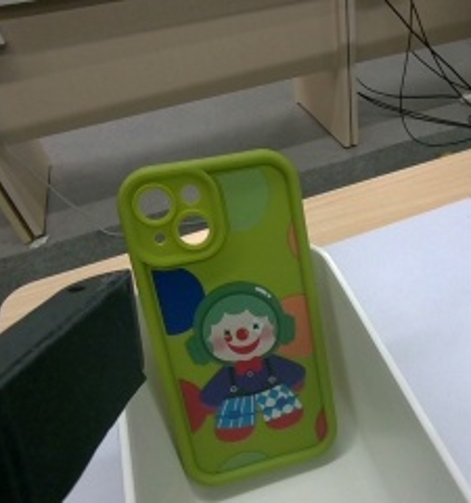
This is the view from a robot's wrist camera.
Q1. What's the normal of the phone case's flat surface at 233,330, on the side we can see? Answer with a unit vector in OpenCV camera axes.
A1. (0.04, 0.20, -0.98)

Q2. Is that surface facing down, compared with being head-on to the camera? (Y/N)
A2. Y

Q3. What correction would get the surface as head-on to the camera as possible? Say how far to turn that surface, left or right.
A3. Turn it left by 3 degrees

